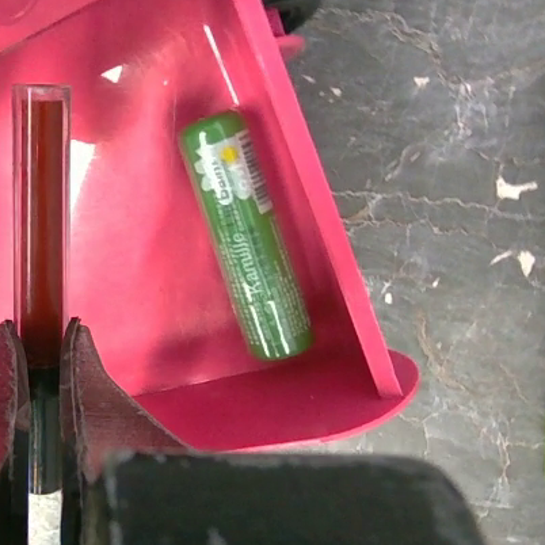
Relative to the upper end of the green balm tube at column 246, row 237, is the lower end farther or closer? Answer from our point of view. Farther.
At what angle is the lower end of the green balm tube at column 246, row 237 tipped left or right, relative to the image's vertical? 17 degrees right.
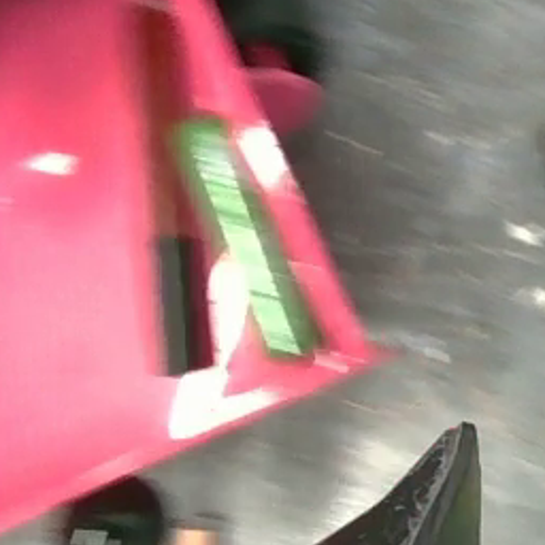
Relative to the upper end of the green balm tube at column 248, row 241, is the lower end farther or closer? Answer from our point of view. Closer.
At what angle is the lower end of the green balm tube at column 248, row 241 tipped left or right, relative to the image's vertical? 27 degrees right.
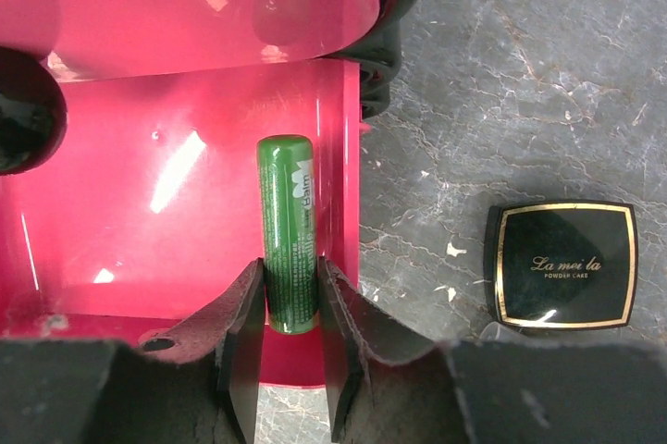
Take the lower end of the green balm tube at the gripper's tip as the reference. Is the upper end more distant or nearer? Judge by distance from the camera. Nearer.
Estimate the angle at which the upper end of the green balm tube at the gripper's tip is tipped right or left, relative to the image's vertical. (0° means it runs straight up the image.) 2 degrees left.
